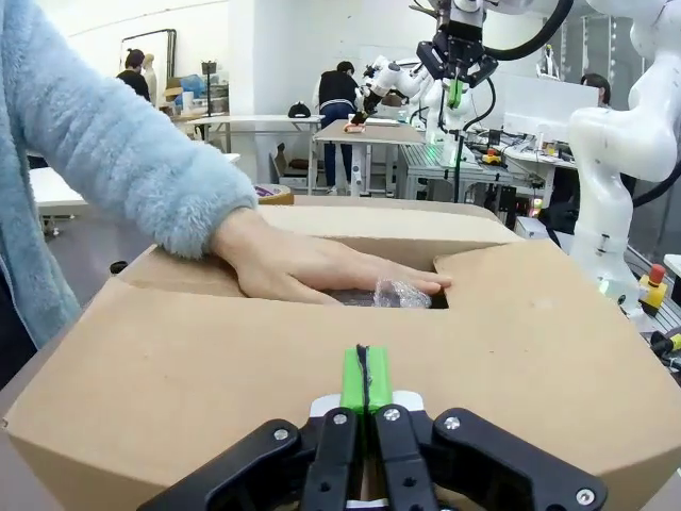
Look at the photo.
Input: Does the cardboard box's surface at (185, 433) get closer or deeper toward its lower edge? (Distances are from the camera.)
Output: closer
